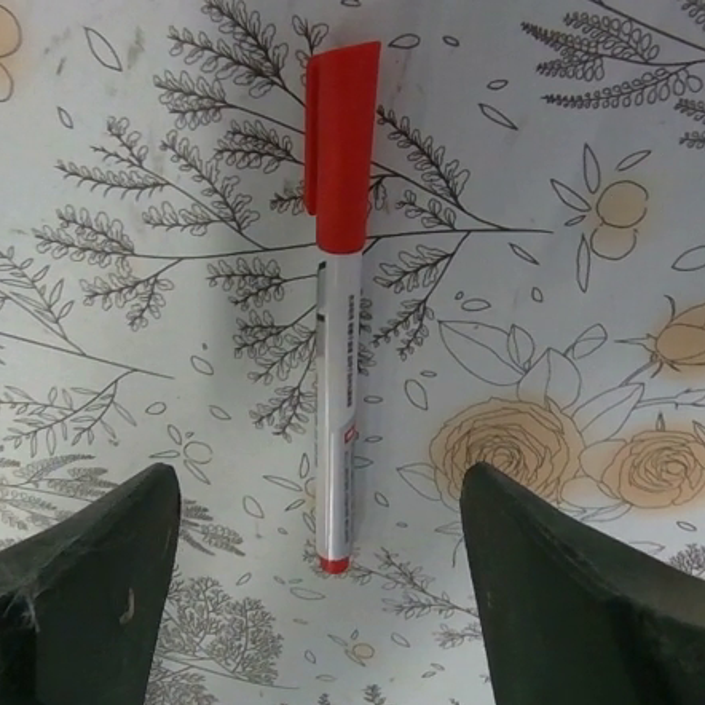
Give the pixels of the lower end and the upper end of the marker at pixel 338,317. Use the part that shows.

332,573 and 343,41

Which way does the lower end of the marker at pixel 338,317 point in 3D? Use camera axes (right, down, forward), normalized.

x=-0.03, y=0.87, z=0.48

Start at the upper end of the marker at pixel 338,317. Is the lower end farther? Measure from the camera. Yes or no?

Yes

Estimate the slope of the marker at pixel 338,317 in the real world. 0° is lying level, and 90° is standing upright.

0°

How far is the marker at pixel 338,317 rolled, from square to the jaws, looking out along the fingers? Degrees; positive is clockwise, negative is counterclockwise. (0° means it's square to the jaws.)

1

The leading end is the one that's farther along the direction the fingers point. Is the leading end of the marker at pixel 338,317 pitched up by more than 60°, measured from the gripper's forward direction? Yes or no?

Yes

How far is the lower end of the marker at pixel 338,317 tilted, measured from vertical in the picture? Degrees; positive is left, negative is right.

1

